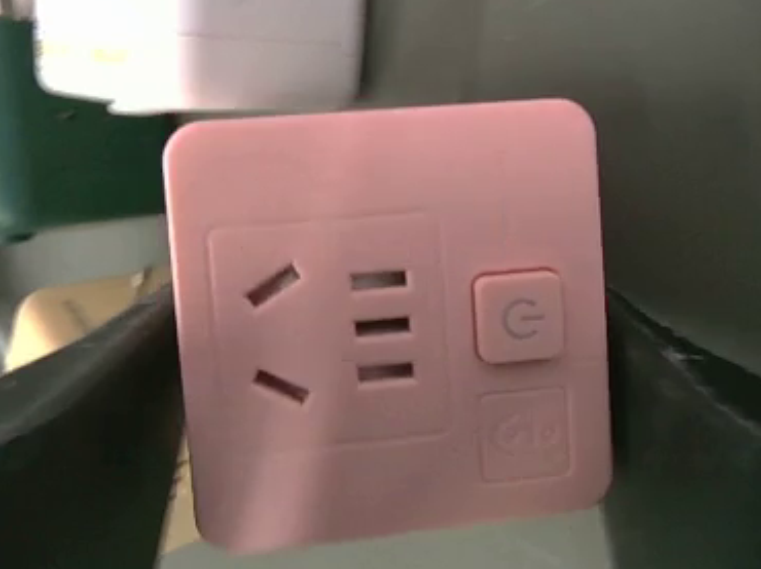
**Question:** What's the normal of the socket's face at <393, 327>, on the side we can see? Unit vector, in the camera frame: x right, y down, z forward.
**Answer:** (0.05, 0.12, -0.99)

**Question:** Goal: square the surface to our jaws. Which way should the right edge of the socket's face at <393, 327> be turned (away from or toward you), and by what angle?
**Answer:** Turn it toward me by 4°

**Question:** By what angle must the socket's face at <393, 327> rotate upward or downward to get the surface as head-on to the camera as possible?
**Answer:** Turn it up by 10°

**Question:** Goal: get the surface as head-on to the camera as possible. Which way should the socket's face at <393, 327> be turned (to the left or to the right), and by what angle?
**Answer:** Turn it left by 4°

